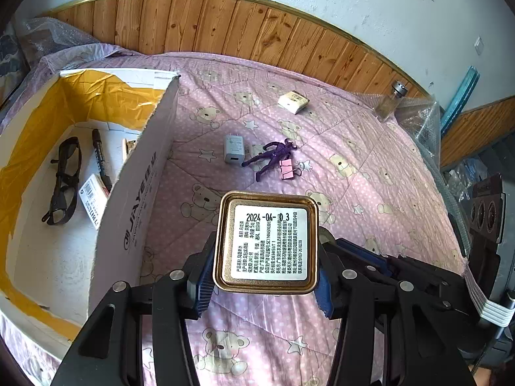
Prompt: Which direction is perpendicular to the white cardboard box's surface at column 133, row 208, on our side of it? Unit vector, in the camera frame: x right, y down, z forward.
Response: x=0.95, y=0.16, z=0.26

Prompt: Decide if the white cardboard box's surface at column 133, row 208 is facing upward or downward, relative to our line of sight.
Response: downward

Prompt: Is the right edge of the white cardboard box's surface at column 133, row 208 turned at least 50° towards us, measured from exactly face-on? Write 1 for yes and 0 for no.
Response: 0

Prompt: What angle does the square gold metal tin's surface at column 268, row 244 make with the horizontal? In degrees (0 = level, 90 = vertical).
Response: 16°

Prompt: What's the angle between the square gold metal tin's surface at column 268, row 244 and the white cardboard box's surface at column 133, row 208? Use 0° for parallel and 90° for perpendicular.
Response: 78°

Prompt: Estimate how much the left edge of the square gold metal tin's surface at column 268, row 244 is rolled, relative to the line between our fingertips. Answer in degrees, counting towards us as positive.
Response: 6

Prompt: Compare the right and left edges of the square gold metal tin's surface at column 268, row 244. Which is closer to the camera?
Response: the left edge

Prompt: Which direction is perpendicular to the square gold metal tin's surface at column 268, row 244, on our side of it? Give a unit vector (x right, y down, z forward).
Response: x=0.09, y=-0.36, z=-0.93

